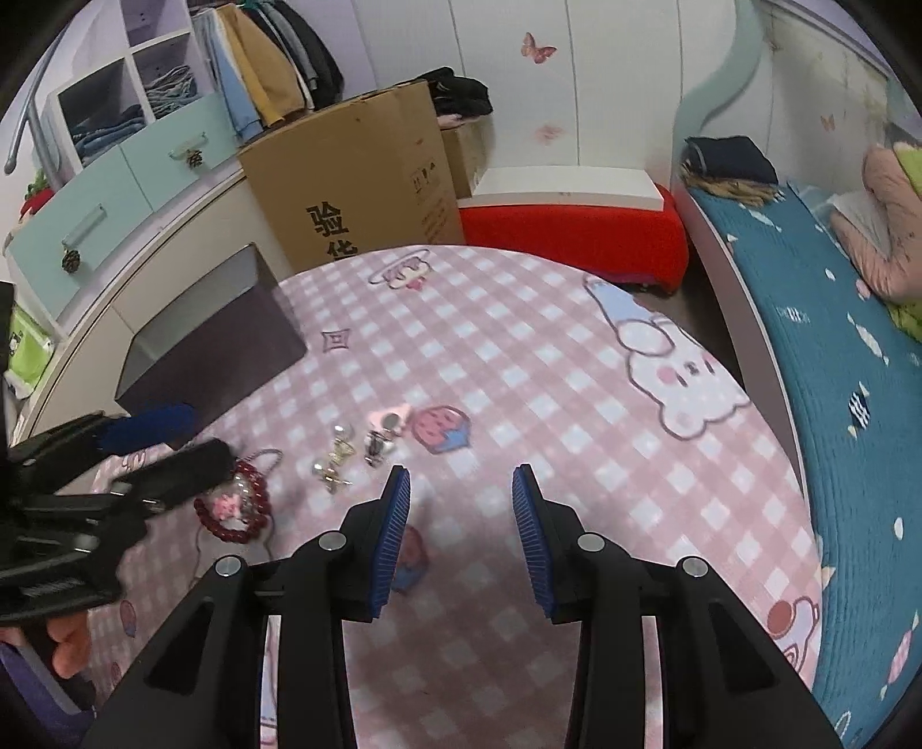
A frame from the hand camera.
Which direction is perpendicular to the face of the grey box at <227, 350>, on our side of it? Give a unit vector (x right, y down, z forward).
[0.54, 0.57, -0.62]

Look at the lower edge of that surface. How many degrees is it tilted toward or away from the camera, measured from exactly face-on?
31 degrees away

